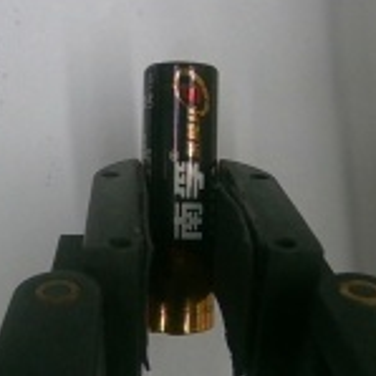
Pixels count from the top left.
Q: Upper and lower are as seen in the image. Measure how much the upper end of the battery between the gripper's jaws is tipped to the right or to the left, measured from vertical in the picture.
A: 0 degrees
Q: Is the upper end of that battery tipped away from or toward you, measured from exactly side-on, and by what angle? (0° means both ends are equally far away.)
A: toward by 5 degrees
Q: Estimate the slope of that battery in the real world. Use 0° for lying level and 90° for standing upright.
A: 1 degree
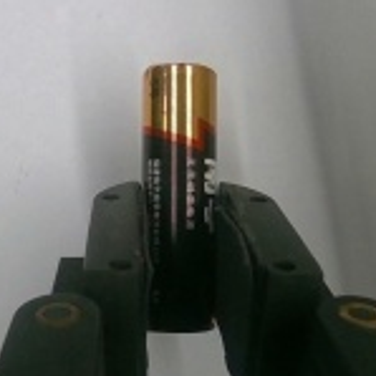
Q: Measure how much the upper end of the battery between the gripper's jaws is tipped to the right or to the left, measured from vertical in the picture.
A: left by 1 degree
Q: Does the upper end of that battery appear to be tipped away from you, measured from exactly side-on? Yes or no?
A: no
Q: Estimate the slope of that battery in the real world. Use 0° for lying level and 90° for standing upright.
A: 12 degrees
